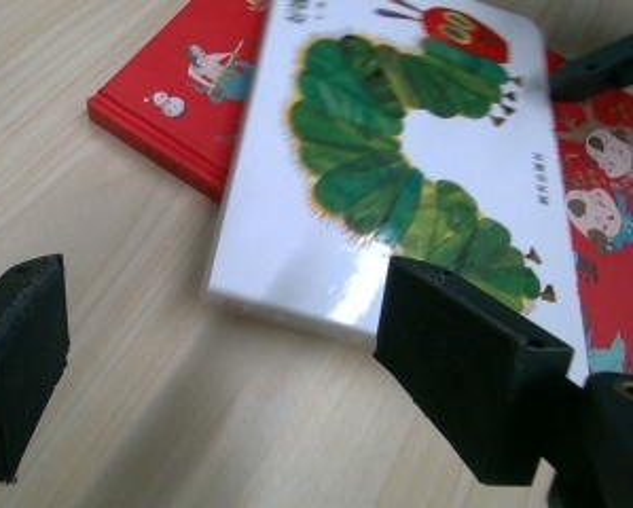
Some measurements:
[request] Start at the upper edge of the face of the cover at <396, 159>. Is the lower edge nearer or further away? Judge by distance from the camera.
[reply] nearer
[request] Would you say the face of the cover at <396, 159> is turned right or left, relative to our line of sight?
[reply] right
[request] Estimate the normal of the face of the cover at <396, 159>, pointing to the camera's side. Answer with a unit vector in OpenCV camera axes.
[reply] [0.37, -0.37, -0.85]
